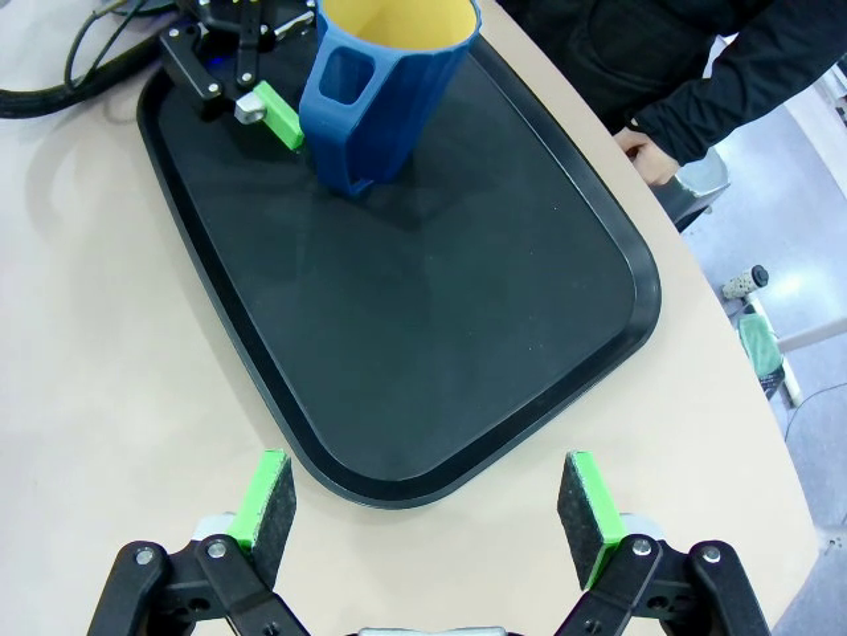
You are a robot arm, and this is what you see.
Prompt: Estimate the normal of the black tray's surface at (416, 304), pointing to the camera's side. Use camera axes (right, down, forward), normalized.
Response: (0.22, -0.30, -0.93)

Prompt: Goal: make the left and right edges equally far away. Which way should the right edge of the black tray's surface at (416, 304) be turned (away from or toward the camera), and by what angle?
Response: turn it toward the camera by 12°

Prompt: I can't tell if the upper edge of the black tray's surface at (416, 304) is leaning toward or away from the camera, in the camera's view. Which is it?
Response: away

